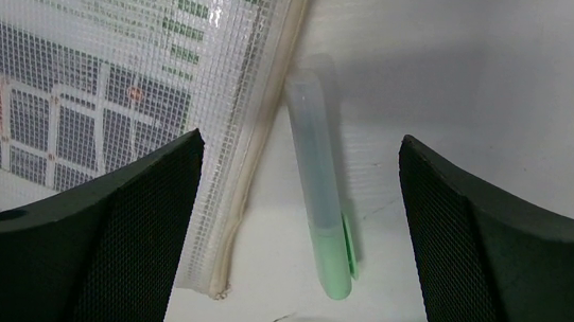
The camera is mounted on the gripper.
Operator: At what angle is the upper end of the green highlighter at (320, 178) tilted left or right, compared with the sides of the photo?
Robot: Left by 11°
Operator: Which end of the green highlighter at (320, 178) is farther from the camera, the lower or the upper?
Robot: Lower
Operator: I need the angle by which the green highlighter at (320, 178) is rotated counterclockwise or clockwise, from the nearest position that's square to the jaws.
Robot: Counterclockwise by 12°
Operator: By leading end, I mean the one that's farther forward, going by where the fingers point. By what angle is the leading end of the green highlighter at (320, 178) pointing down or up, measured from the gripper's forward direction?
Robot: Up by 58°
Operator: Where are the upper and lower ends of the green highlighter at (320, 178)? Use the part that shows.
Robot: (300, 70) and (343, 298)
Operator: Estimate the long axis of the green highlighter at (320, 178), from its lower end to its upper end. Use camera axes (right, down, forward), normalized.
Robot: (-0.19, -0.88, -0.44)
